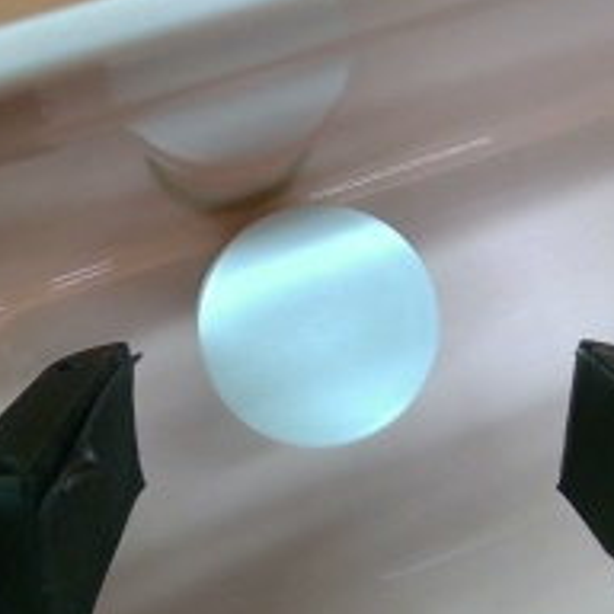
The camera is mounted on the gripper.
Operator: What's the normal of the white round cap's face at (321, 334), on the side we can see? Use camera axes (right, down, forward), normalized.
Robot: x=0.13, y=0.03, z=-0.99
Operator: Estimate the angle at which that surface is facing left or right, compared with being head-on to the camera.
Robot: 8 deg right.
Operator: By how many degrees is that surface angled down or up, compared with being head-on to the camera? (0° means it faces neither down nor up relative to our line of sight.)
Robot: 4 deg down.
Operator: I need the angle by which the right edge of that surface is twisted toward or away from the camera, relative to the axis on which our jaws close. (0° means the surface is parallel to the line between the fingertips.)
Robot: 5 deg away from the camera.
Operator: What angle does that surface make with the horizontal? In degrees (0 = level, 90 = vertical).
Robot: 2 deg.
